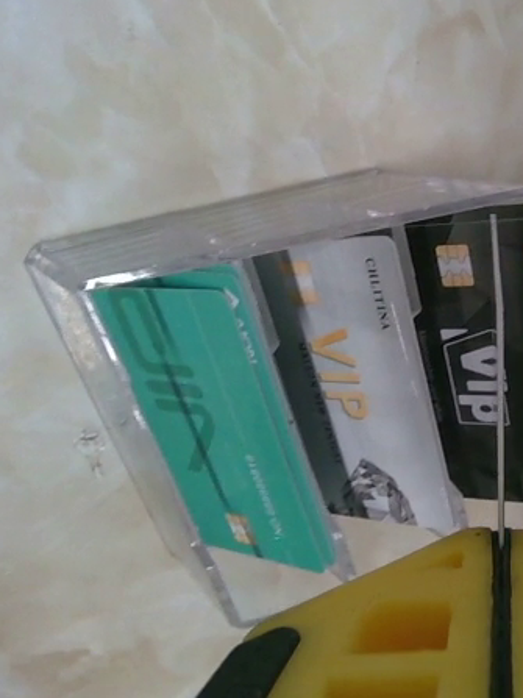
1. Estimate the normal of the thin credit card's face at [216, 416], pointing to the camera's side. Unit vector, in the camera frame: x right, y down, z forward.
(-0.62, 0.44, -0.65)
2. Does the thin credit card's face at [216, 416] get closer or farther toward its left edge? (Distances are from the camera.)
Farther.
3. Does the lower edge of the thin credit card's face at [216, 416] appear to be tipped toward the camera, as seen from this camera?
No.
